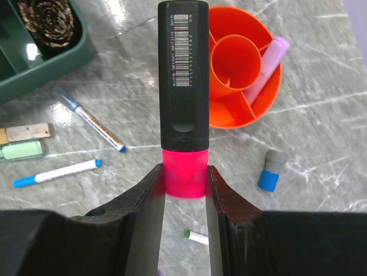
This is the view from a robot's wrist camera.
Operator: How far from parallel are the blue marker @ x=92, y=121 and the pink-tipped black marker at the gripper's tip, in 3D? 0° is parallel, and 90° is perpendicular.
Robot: 47°
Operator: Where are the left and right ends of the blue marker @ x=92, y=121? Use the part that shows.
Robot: x=53, y=87 and x=126, y=151
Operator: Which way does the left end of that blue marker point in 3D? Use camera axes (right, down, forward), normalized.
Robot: x=-0.73, y=-0.67, z=-0.10
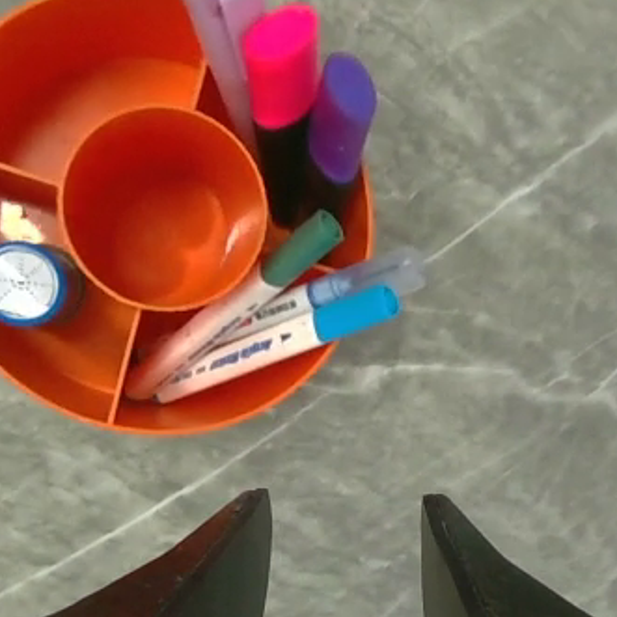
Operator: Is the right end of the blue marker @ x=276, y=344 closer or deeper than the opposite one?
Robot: closer
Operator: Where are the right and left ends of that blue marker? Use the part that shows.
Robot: x=397, y=297 and x=152, y=393
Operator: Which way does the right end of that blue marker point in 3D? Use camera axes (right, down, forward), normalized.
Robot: x=0.79, y=-0.33, z=-0.51
